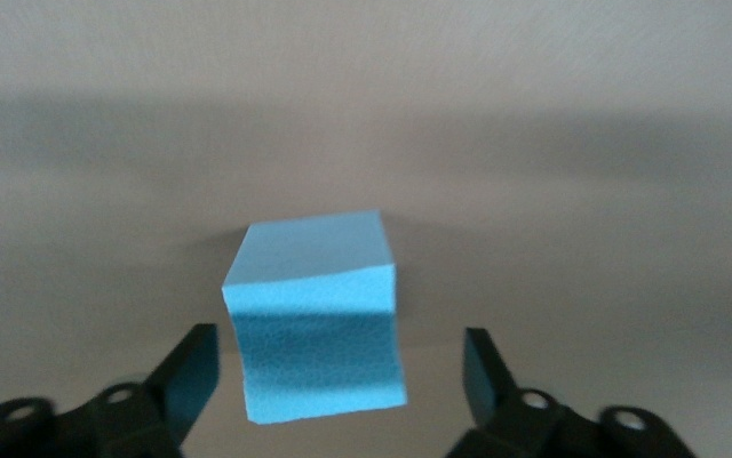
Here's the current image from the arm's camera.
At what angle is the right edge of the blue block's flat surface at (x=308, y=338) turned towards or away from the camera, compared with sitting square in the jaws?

4 deg away

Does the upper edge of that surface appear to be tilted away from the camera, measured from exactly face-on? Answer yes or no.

No

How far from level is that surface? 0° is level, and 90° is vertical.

2 deg

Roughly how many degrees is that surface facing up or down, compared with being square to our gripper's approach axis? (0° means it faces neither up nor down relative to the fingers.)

8 deg down

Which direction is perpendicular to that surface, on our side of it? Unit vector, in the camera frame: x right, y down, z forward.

x=0.06, y=0.32, z=-0.95

